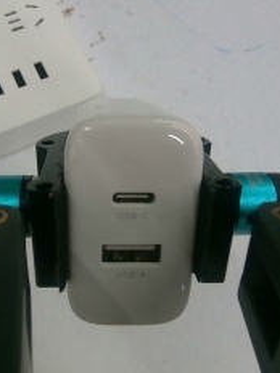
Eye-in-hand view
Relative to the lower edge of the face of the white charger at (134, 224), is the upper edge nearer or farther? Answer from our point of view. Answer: Nearer
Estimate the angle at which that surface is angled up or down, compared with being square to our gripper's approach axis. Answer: Up by 3 degrees
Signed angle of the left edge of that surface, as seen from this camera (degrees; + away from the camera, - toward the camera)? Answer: -7
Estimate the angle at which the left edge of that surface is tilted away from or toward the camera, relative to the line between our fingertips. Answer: 0 degrees
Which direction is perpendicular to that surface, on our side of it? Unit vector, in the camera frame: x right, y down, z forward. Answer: x=0.13, y=0.28, z=-0.95
